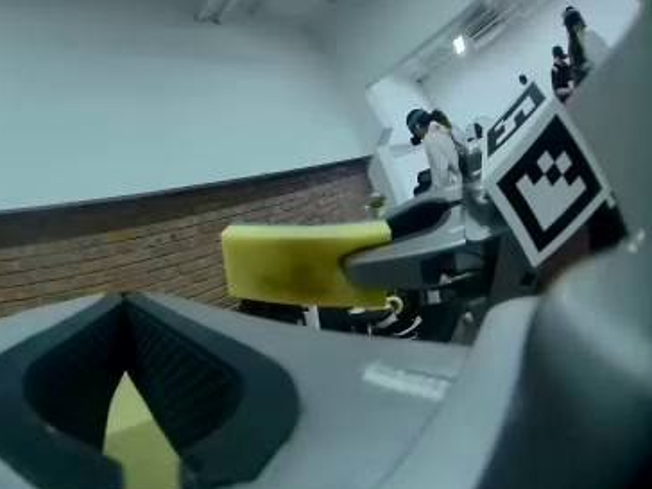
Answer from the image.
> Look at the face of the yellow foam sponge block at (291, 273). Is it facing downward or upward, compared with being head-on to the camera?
downward
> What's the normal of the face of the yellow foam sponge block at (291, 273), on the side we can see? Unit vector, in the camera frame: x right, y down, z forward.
x=-0.05, y=0.37, z=-0.93
